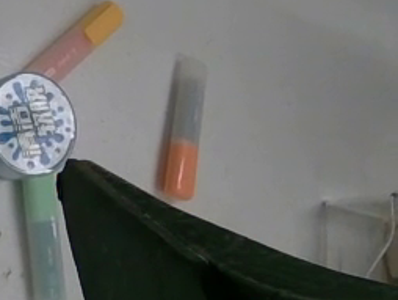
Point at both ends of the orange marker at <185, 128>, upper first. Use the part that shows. <193, 58> and <177, 199>
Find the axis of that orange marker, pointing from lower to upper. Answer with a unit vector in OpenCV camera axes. (0.10, -0.87, 0.48)
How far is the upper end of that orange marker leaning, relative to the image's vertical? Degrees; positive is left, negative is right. -7
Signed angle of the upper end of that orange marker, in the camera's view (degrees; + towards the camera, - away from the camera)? -31
